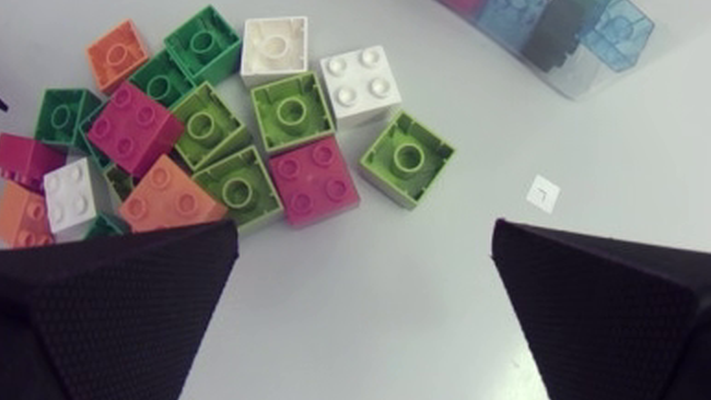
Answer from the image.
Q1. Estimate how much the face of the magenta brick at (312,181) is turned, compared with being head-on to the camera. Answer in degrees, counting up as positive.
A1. 13

